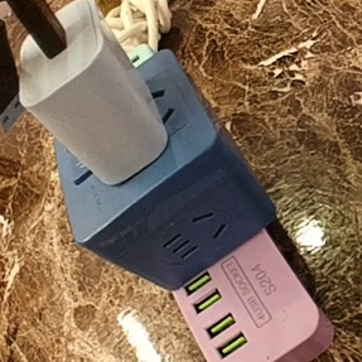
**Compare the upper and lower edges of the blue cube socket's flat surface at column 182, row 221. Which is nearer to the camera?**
upper

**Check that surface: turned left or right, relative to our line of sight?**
right

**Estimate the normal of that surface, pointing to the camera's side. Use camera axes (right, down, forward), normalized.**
x=0.35, y=0.67, z=-0.65

